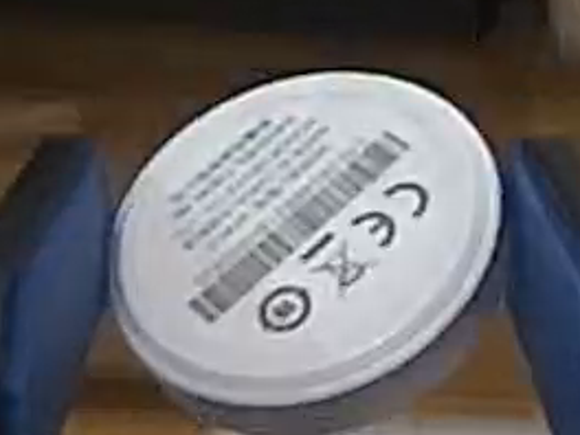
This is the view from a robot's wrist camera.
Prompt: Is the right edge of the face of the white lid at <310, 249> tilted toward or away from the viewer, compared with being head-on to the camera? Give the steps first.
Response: Normal (right, down, forward): x=-0.14, y=-0.67, z=-0.73
Result: Toward.

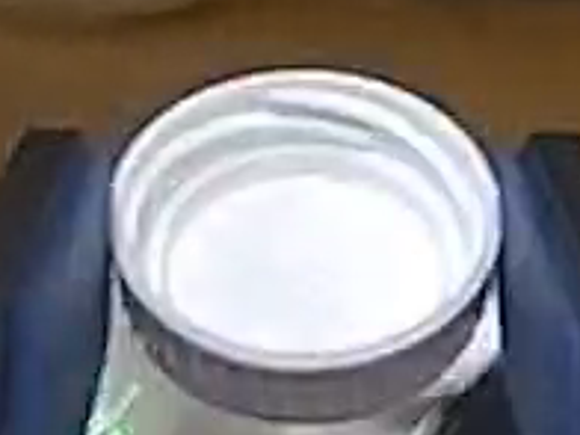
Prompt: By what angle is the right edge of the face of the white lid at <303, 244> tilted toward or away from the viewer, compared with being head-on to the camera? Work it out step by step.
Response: Normal (right, down, forward): x=-0.04, y=-0.66, z=-0.75
Result: Toward by 3 degrees.

